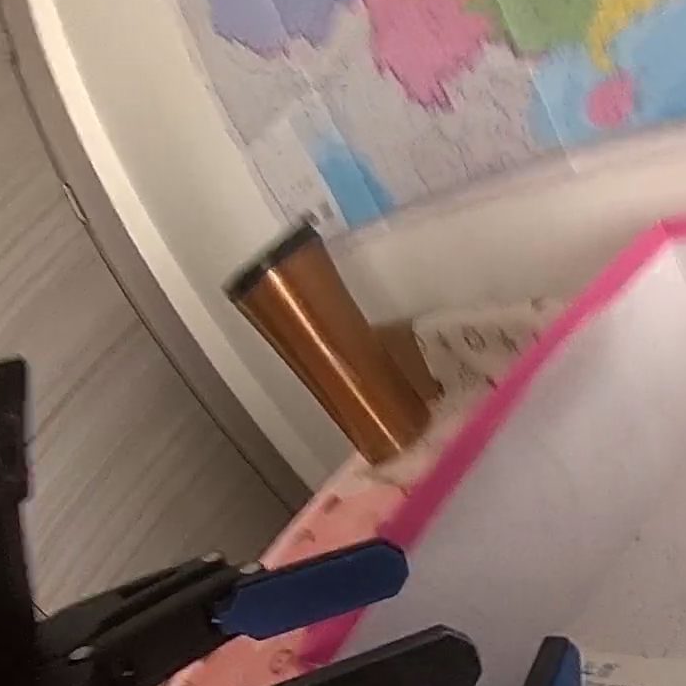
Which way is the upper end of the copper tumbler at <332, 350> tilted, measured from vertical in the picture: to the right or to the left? Left
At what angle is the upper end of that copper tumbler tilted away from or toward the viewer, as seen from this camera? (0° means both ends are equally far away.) 17° toward
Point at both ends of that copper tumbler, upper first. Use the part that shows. <265, 249> and <406, 449>
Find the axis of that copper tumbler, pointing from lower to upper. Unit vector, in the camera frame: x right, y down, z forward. [-0.57, -0.77, -0.29]
